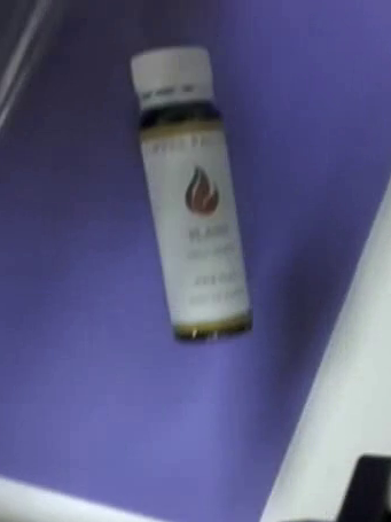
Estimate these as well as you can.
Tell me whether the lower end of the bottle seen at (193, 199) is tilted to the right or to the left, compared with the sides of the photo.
To the right
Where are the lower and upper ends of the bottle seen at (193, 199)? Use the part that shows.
(217, 338) and (166, 48)
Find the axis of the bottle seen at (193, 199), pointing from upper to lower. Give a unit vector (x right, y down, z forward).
x=0.17, y=0.99, z=-0.02
